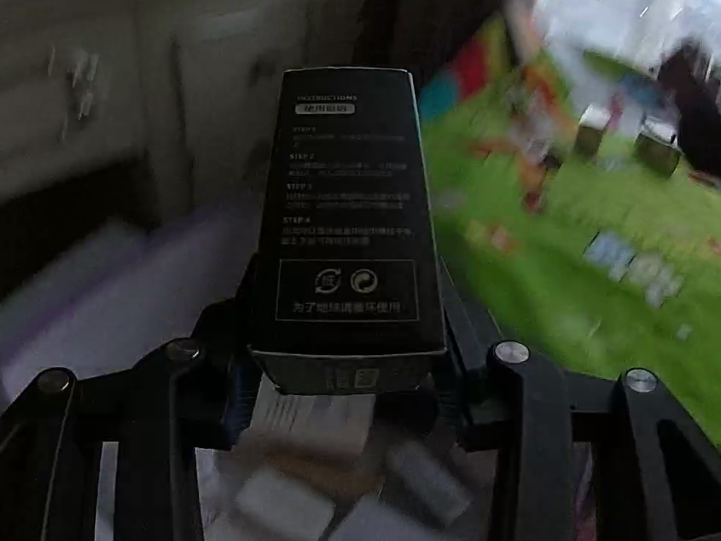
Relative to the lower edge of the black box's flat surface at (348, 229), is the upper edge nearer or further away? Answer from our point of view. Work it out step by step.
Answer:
Normal (right, down, forward): [0.02, -0.42, -0.91]
Result: further away
